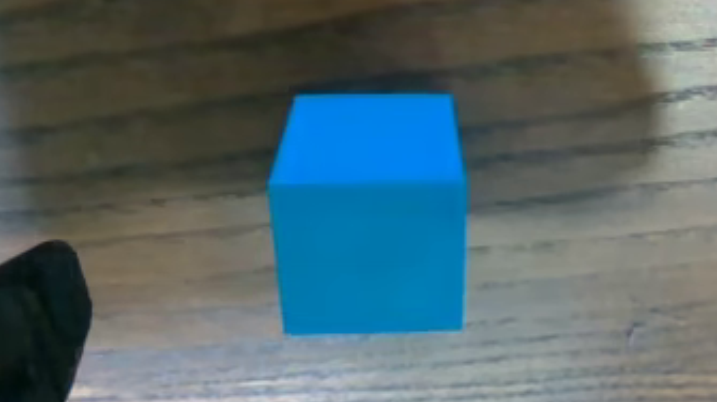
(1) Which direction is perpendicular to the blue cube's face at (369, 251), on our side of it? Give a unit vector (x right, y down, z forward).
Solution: [-0.03, 0.48, -0.87]
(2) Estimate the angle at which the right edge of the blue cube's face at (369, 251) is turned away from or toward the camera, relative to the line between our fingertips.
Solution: away by 4°
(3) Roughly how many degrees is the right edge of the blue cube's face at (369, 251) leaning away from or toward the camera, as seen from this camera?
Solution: toward by 1°
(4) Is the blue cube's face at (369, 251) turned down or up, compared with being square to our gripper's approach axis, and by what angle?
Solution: up by 10°
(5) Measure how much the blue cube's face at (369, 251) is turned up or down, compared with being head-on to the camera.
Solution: down by 33°
